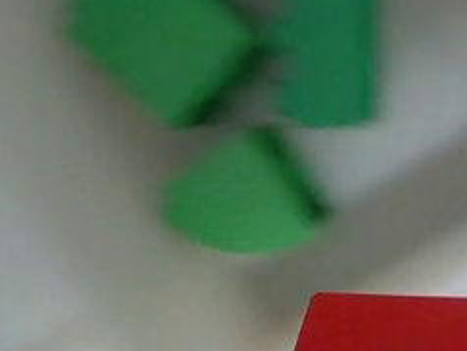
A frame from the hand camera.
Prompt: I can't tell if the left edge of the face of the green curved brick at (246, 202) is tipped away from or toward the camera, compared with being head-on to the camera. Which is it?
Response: away

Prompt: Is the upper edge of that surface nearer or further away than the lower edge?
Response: nearer

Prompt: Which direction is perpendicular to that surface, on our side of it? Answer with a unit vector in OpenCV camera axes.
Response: x=-0.30, y=0.17, z=-0.94

